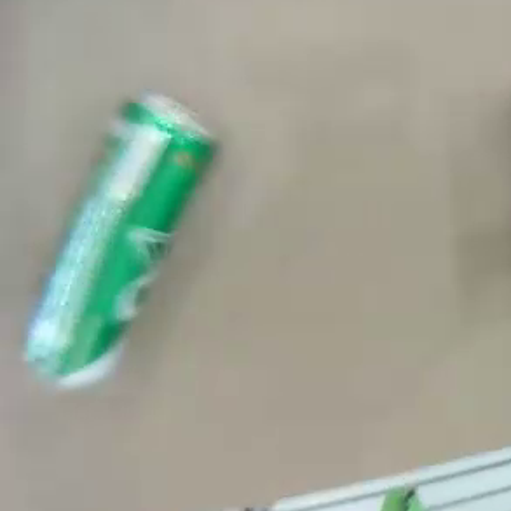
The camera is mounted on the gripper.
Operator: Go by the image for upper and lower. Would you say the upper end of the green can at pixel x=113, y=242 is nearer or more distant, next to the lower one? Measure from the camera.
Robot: Nearer
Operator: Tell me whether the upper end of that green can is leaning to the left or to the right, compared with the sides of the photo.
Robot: To the right
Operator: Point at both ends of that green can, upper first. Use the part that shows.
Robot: x=181, y=105 and x=61, y=386
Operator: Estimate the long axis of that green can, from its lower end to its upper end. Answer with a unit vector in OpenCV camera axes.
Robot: (0.46, -0.87, -0.19)
